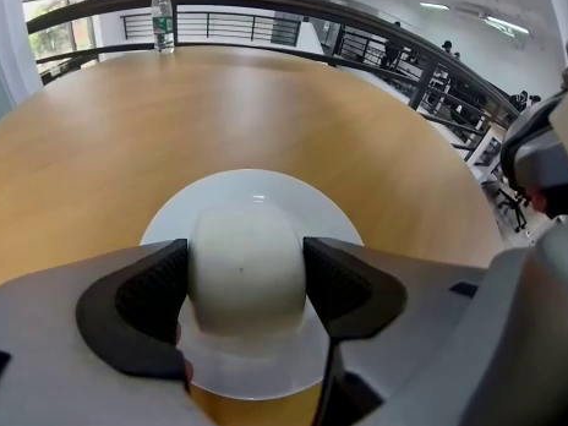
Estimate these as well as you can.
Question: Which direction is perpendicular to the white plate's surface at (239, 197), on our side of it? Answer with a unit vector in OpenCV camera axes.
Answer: (0.23, -0.53, -0.82)

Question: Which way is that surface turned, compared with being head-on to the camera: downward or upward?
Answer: up

